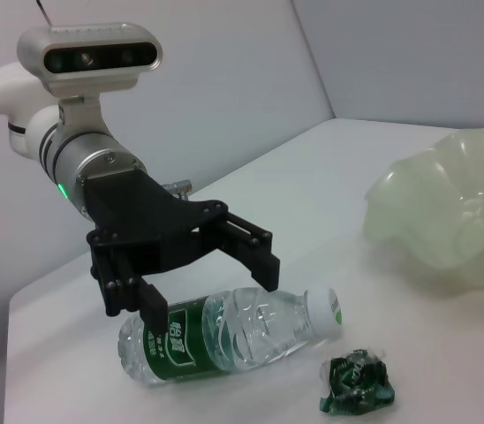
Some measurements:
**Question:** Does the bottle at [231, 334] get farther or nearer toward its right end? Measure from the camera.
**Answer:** Nearer

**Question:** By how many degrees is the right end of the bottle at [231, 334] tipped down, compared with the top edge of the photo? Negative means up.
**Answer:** -16

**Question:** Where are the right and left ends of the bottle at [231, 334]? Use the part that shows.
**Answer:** [338, 303] and [121, 367]

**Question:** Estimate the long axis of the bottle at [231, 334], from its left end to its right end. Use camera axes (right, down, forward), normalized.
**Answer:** (0.93, -0.32, -0.17)

